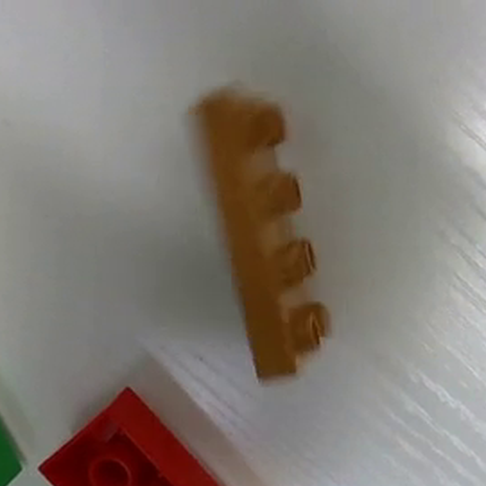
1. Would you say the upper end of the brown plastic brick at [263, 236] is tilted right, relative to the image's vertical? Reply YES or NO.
NO
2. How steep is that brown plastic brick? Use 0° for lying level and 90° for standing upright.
1 degree
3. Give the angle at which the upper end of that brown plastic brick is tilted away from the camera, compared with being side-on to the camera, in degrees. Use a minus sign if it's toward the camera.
-5
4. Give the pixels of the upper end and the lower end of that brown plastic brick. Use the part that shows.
[227, 87] and [297, 373]
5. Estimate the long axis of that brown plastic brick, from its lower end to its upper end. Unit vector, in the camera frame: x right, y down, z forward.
(-0.26, -0.96, -0.09)
